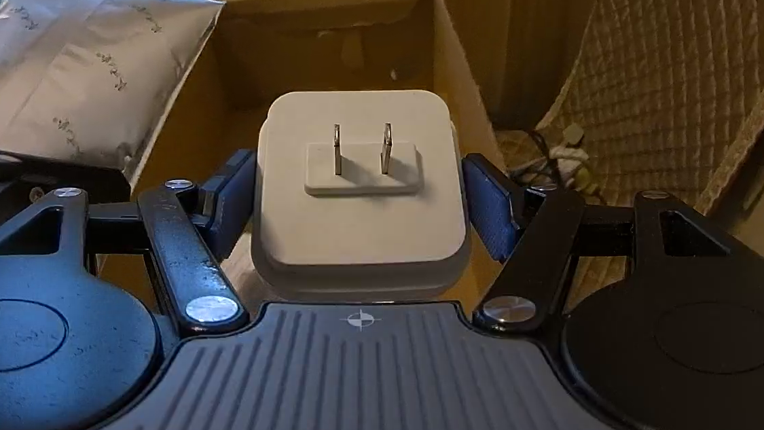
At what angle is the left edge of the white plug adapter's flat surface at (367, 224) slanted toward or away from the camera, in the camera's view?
2 degrees toward

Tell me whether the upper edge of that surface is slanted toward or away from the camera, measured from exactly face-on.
Away

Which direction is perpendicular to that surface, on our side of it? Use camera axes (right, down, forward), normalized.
[0.05, -0.40, -0.92]

